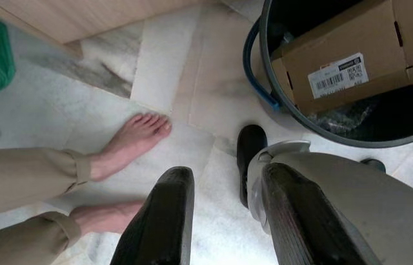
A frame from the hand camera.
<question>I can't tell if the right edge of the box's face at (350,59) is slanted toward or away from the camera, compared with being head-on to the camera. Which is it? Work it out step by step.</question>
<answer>Normal (right, down, forward): x=-0.69, y=0.28, z=-0.66
Result: toward</answer>
